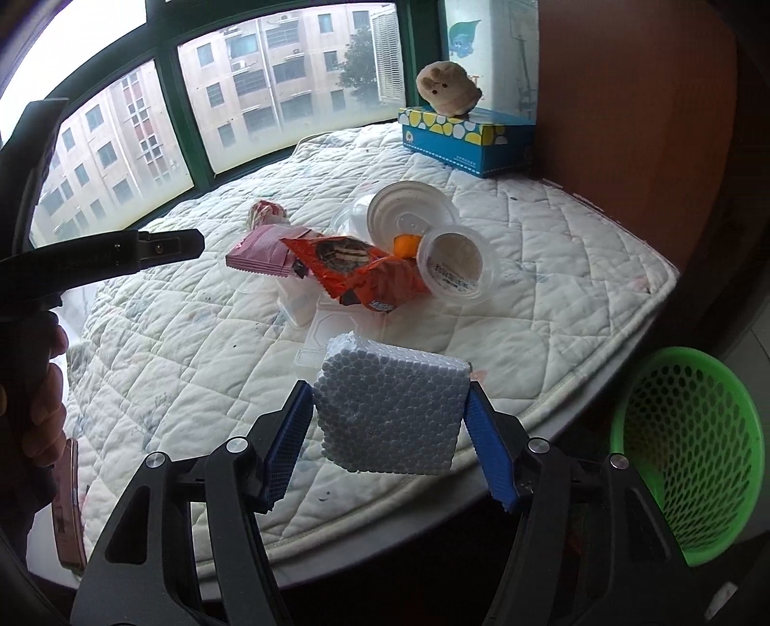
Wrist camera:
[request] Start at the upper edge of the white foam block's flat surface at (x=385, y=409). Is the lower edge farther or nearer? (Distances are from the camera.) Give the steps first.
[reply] Normal (right, down, forward): [-0.09, 0.17, -0.98]
Result: Farther.
